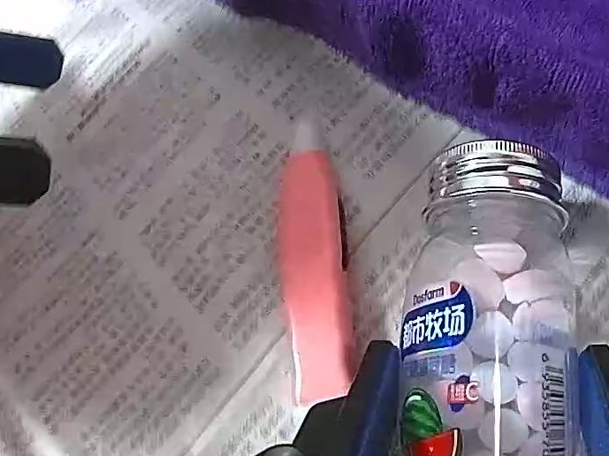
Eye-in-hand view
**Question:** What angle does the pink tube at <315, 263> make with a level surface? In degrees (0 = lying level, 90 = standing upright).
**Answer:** 5°

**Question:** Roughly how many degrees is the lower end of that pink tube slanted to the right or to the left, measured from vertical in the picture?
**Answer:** 6° right

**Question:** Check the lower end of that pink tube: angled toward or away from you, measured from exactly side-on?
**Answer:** Toward

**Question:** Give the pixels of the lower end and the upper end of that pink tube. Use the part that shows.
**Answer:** <333, 405> and <304, 121>

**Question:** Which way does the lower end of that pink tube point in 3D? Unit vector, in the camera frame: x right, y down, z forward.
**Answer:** [0.08, 0.95, -0.30]

